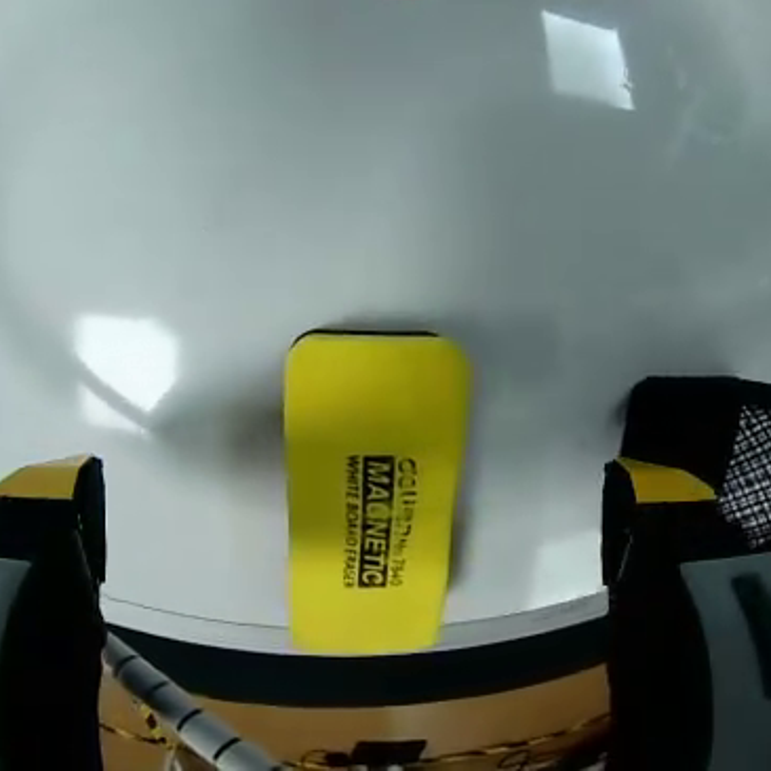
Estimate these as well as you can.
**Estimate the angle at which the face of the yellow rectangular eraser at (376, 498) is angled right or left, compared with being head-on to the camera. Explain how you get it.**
Normal (right, down, forward): [0.10, 0.21, -0.97]
Result: 5 degrees right

